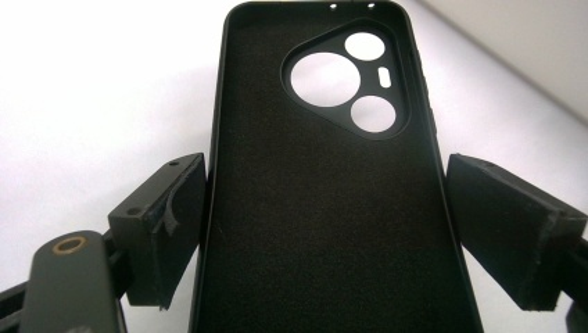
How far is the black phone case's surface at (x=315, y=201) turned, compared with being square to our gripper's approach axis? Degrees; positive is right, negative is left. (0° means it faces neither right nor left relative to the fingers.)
-3
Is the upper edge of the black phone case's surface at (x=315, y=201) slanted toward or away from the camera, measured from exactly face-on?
Away from the camera.
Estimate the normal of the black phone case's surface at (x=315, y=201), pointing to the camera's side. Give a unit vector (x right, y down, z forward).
(-0.04, -0.36, -0.93)
